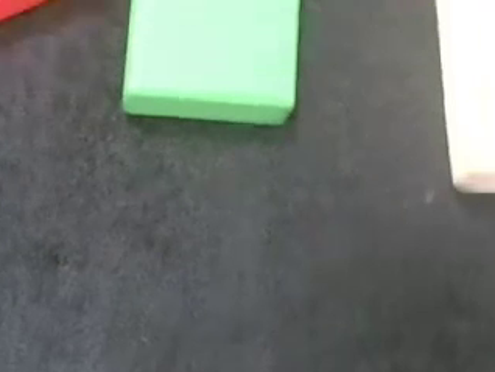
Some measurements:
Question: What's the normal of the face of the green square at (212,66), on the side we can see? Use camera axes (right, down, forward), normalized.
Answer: x=0.30, y=-0.42, z=-0.85

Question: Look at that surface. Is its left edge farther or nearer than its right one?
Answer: nearer

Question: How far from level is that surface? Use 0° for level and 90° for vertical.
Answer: 3°

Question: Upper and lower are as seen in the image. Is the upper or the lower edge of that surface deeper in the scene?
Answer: upper

